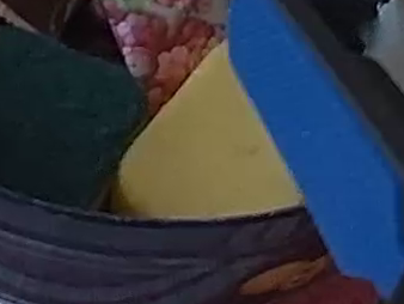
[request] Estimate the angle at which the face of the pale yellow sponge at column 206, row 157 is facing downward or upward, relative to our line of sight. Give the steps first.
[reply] Normal (right, down, forward): (0.21, -0.41, -0.89)
Result: 25° up
